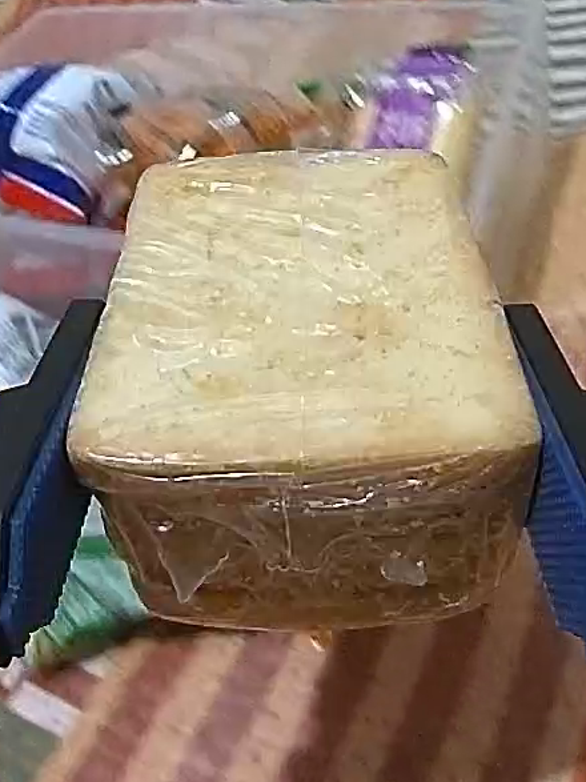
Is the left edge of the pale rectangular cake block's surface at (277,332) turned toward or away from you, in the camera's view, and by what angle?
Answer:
away by 5°
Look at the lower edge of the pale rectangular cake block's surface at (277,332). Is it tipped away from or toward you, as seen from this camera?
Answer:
toward
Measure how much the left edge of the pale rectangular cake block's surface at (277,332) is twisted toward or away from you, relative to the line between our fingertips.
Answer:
away by 3°
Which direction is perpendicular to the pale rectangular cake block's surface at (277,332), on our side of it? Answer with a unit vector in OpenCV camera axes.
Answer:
x=-0.05, y=-0.67, z=-0.74
